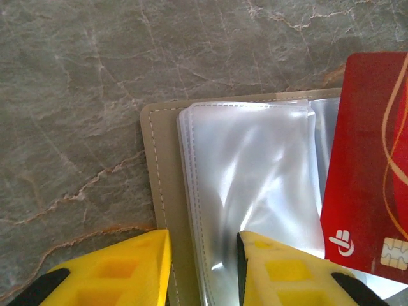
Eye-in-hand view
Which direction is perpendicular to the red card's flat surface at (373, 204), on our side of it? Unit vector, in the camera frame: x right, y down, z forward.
x=-0.57, y=0.05, z=-0.82

